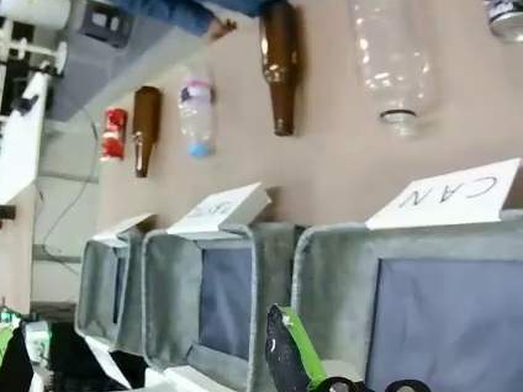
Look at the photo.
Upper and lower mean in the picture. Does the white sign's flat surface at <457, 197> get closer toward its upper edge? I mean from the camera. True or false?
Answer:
False
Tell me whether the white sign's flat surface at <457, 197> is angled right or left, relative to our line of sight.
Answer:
Left
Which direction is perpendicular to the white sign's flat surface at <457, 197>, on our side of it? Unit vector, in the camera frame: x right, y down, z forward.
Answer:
x=-0.42, y=-0.89, z=-0.18
